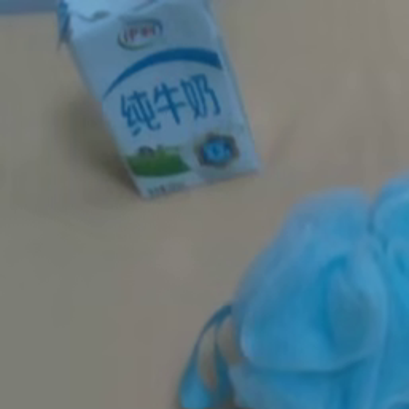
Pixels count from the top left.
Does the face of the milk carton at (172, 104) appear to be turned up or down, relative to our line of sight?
down

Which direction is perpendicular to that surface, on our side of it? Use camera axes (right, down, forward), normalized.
[0.11, 0.65, -0.75]

